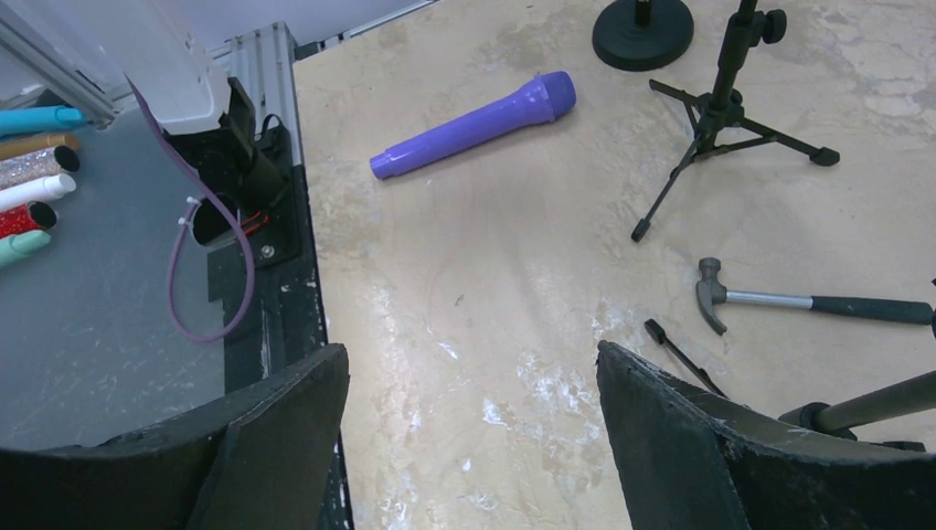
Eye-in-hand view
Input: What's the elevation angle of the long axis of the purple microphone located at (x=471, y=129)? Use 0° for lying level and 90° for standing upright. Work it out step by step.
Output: Ends: left (x=372, y=170); right (x=573, y=87)
Axis, right to left (right, down, forward): x=-0.92, y=0.33, z=0.19
Up: x=-0.24, y=-0.41, z=-0.88
Result: 5 deg.
